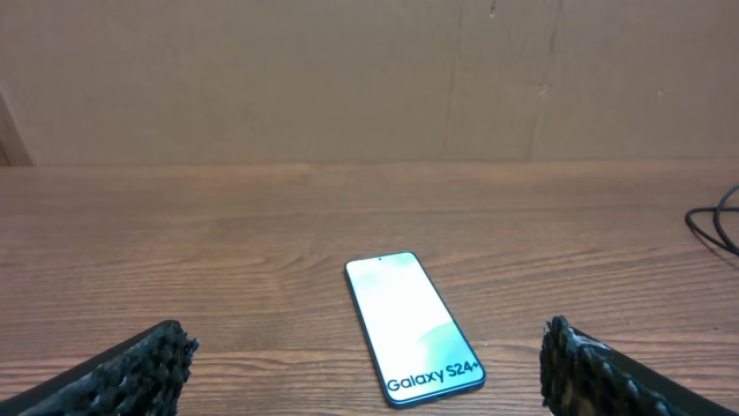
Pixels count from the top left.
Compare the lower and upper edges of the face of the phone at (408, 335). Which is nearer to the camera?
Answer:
lower
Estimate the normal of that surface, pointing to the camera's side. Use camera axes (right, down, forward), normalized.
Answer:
[0.00, -0.86, -0.51]
